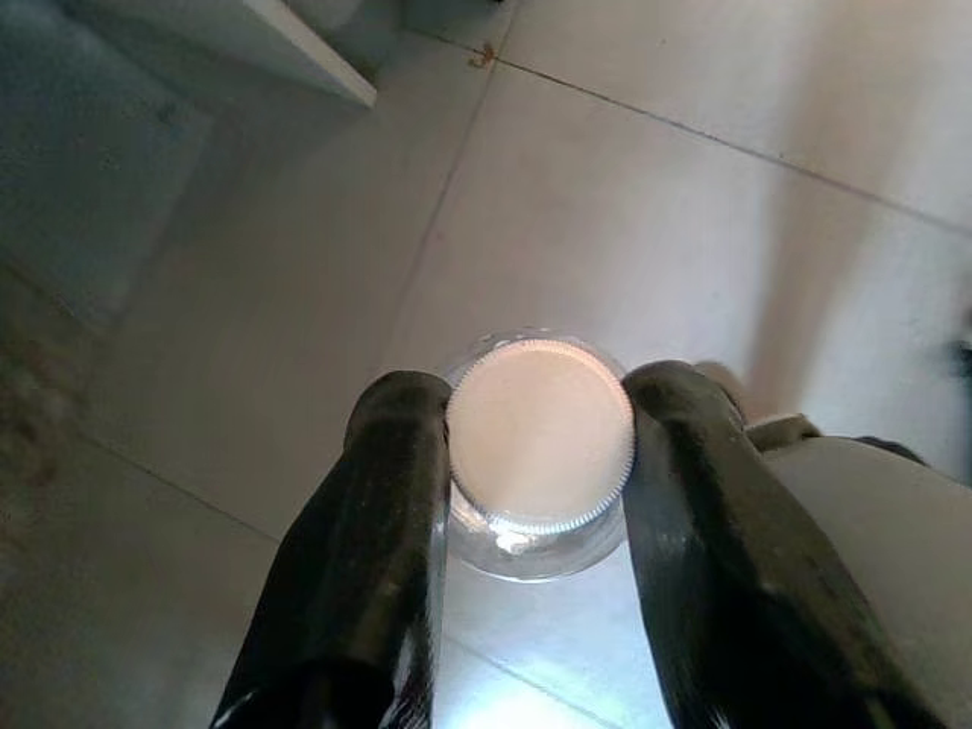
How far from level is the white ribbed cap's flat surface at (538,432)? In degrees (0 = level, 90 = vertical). 22°
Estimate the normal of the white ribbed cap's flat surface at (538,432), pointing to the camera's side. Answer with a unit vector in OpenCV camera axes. [-0.05, -0.24, -0.97]
